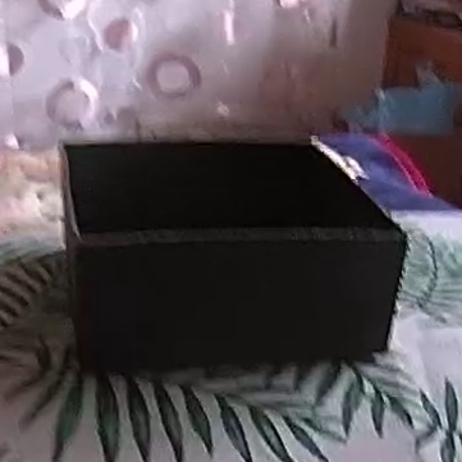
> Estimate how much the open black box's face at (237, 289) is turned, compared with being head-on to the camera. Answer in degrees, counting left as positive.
-14
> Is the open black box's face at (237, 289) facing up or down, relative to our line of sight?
down
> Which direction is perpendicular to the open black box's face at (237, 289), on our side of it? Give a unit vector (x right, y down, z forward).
(0.20, 0.41, -0.89)
